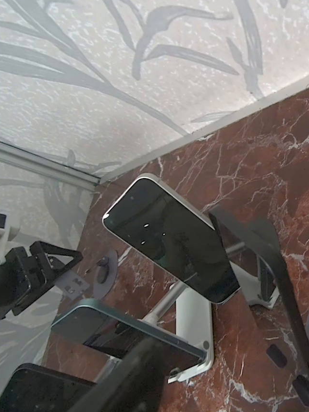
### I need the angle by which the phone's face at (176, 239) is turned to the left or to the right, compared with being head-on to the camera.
Left by 17°

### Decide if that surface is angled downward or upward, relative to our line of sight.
Down

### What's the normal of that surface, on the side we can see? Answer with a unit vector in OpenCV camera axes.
(-0.29, 0.51, -0.81)

